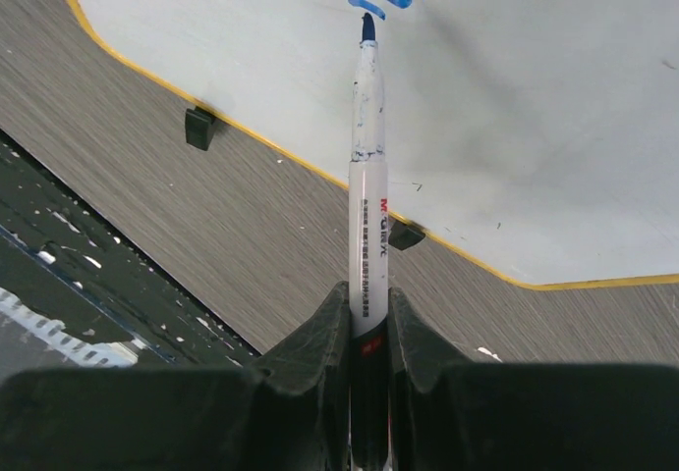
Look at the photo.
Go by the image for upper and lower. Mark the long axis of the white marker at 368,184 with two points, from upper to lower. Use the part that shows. 369,17 and 367,337
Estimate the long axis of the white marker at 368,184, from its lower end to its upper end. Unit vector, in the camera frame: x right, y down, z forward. [0.00, -1.00, -0.09]
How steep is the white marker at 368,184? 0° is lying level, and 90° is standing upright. 20°
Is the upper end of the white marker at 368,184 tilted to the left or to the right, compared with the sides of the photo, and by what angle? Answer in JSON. {"direction": "none", "degrees": 0}
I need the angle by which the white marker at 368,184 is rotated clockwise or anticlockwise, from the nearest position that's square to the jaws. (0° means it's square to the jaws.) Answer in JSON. {"direction": "clockwise", "degrees": 1}
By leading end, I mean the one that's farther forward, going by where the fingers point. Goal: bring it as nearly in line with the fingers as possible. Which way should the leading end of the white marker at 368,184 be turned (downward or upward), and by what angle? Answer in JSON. {"turn": "down", "degrees": 46}
